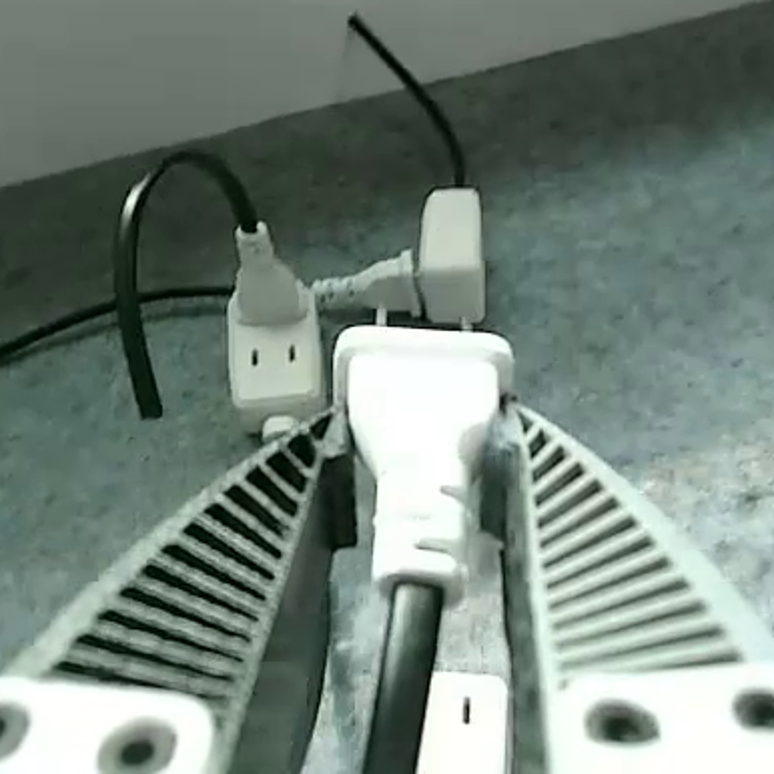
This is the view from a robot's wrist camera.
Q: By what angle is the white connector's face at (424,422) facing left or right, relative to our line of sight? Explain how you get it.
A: Normal (right, down, forward): (-0.06, -0.62, -0.78)
Result: Left by 2°
